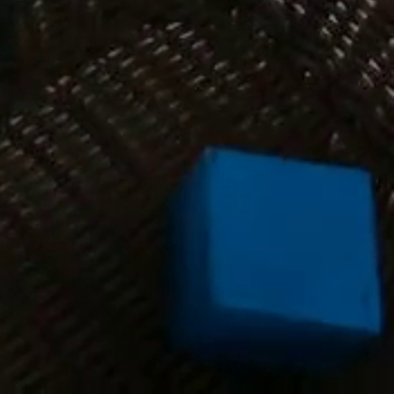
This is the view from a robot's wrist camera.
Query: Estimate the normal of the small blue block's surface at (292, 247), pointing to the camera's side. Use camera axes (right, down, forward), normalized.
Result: [0.28, -0.42, -0.86]
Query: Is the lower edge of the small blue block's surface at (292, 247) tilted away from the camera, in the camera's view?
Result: nope
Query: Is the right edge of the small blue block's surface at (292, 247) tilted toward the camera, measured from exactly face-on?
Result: nope
